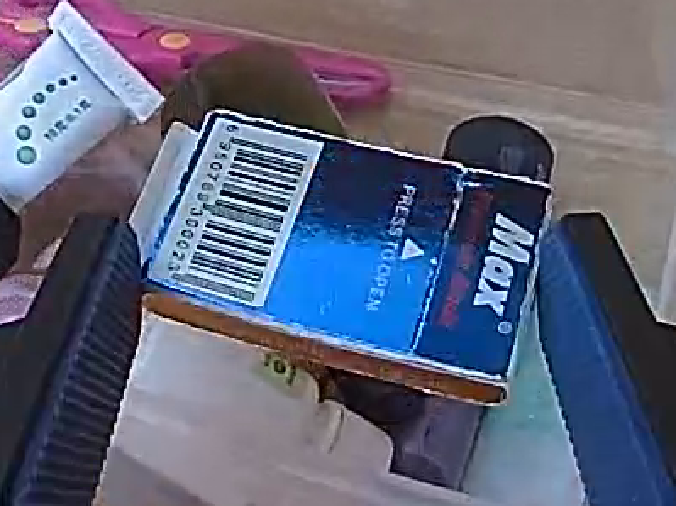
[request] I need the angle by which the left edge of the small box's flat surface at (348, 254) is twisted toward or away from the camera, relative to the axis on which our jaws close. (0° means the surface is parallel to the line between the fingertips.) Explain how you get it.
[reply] Normal (right, down, forward): [-0.05, -0.41, -0.91]
Line between the fingertips: [1.00, 0.00, 0.01]
Result: Away from the camera by 4°
